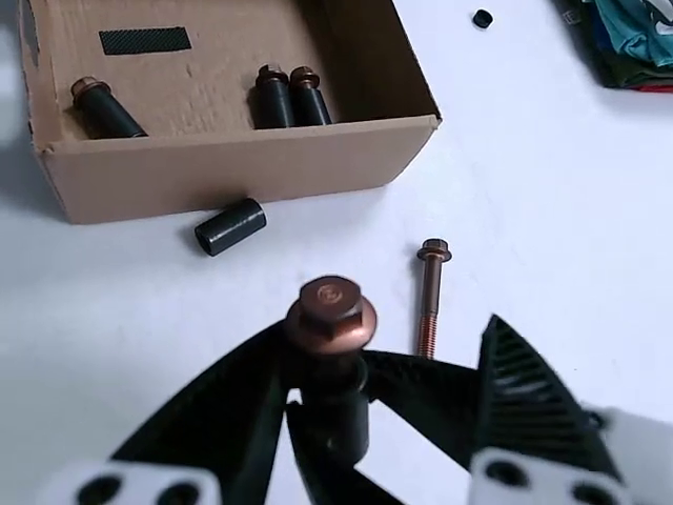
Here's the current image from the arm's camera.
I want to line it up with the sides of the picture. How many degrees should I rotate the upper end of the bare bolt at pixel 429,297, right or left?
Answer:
turn it left by 5°
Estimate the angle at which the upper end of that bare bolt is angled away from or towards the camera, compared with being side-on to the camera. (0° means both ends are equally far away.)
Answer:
away by 16°
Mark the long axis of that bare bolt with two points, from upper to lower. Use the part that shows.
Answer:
435,238 and 424,357
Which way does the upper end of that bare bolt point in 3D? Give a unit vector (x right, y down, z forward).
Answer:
x=0.15, y=-0.93, z=0.34
